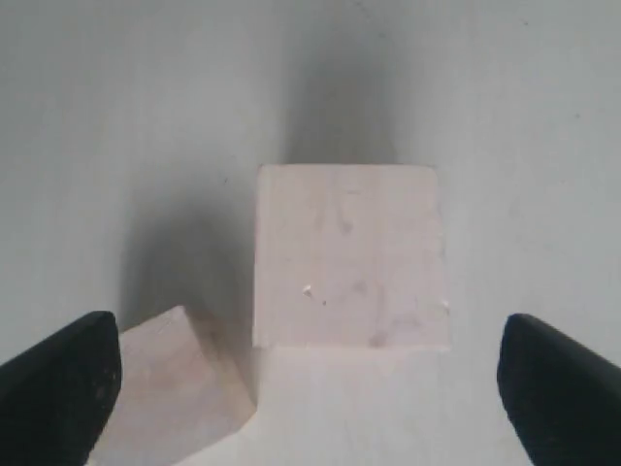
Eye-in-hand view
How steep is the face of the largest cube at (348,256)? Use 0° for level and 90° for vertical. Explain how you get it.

Normal (right, down, forward): (-0.09, -0.21, -0.97)
Up: (-0.03, -0.20, -0.98)
Result: 3 degrees

